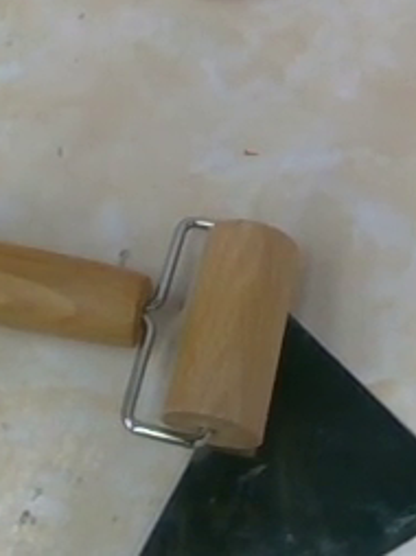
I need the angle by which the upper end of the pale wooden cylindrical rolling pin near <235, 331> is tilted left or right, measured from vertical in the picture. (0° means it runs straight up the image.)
15° right

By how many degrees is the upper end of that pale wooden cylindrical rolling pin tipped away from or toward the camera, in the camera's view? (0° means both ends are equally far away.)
16° away from the camera

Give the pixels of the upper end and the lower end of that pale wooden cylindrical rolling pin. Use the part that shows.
<263, 224> and <206, 444>

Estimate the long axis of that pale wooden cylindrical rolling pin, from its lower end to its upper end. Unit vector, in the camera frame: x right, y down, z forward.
(0.27, -0.91, 0.32)

